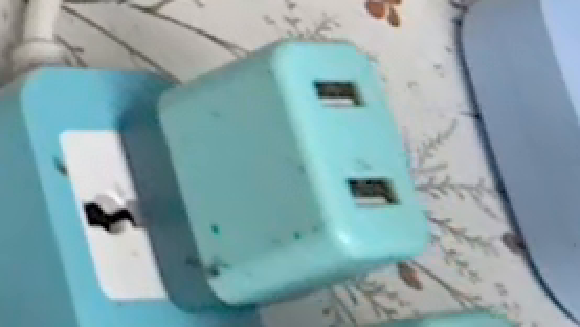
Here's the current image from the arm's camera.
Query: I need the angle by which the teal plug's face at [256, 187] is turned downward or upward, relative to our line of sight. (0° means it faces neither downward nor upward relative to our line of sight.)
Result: 3 deg downward.
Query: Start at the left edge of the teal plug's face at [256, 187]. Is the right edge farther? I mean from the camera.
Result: No.
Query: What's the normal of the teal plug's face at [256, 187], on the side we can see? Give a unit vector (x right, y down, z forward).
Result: [-0.61, 0.03, -0.79]
